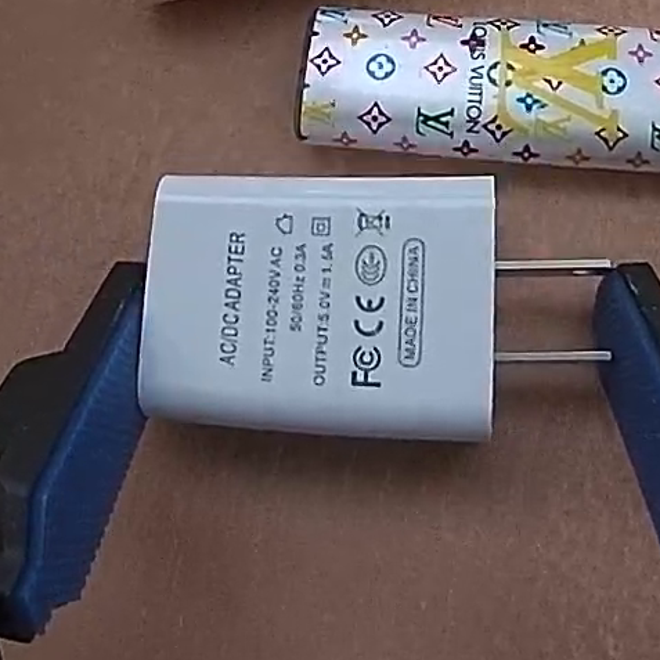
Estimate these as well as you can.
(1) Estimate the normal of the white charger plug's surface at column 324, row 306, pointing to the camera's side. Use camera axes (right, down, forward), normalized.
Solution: [-0.15, -0.04, -0.99]
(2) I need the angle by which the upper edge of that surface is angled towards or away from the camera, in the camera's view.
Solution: Away by 4°.
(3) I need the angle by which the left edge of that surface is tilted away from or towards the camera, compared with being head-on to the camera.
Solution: Away by 9°.
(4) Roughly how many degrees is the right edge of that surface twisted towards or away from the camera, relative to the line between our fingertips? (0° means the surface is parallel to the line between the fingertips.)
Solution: Towards by 6°.
